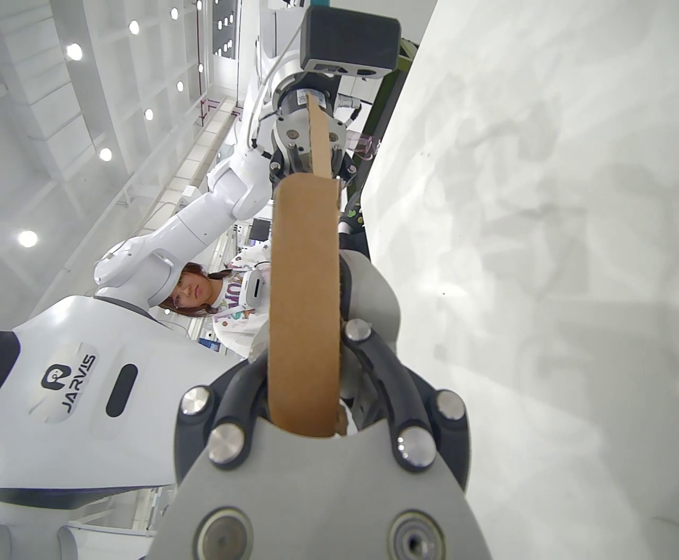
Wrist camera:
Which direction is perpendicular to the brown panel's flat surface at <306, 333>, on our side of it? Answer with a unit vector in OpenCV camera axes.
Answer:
[0.15, -0.07, -0.99]
